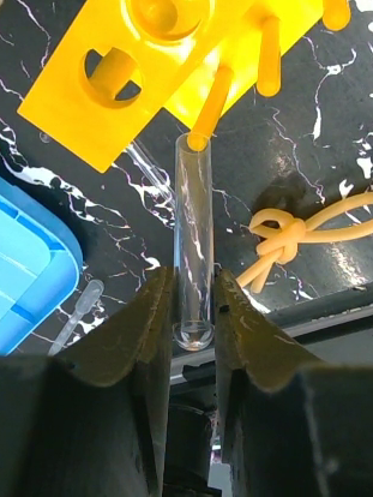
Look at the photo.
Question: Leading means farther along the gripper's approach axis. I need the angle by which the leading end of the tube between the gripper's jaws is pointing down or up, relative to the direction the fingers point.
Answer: Up by 5°.

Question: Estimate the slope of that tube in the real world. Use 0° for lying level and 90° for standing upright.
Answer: 71°.

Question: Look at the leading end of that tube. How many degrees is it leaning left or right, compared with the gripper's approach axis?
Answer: Left by 1°.

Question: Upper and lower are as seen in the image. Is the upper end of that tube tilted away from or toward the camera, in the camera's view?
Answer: Away.

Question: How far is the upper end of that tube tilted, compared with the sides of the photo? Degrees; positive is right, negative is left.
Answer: 0

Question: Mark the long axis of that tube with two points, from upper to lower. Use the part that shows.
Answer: [193, 134] and [194, 351]

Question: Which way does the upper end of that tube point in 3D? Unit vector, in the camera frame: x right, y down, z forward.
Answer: [0.01, -0.85, 0.52]

